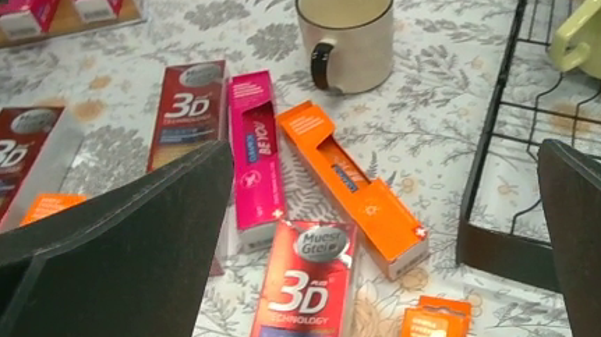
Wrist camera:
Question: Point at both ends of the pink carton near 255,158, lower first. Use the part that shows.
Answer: 263,247 and 248,72

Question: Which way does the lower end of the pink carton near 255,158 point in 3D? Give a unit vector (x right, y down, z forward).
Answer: (0.13, 0.74, -0.66)

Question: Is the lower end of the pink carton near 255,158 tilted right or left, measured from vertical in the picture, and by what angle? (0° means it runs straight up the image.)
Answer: Right by 5°

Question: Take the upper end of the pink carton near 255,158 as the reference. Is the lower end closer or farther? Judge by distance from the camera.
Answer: Closer

